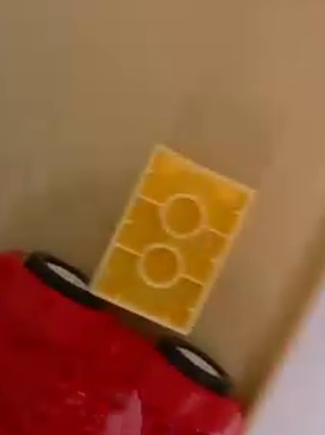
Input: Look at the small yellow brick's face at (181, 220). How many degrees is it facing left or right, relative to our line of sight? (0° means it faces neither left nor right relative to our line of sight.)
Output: 3° left.
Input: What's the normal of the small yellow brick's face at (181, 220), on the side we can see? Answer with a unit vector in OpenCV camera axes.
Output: (-0.08, -0.02, -1.00)
